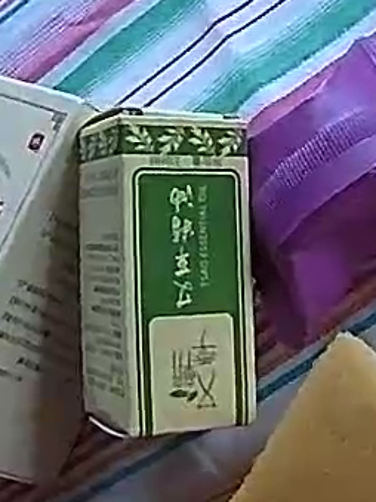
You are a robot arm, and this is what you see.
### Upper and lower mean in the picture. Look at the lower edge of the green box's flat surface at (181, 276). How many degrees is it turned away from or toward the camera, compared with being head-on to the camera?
2° away

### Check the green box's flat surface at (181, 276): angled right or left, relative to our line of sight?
right

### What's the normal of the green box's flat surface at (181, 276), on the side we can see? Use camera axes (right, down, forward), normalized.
x=0.39, y=0.00, z=-0.92

